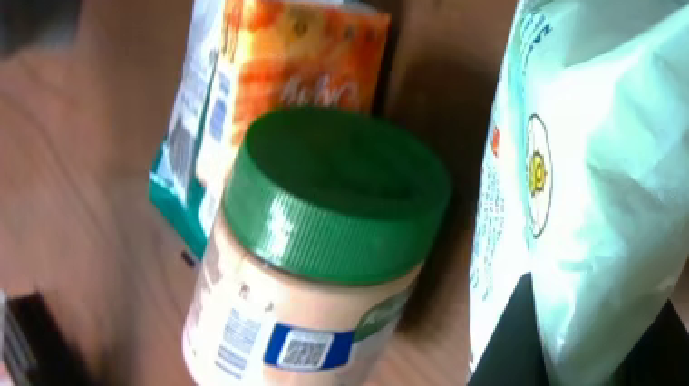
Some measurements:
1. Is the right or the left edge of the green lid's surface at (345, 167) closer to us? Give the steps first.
Normal (right, down, forward): (0.24, -0.75, -0.62)
Result: left
